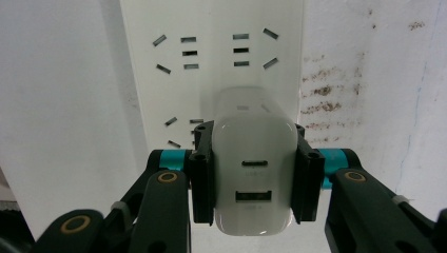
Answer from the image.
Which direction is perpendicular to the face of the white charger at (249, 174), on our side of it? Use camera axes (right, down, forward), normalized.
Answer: (0.00, 0.31, -0.95)
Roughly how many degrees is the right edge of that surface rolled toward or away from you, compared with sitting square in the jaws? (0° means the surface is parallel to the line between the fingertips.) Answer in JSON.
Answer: {"direction": "toward", "degrees": 1}
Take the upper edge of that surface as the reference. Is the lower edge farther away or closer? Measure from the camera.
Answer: farther away
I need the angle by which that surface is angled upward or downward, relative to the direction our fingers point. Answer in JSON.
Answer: {"direction": "none", "degrees": 0}
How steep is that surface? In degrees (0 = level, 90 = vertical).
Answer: 3°
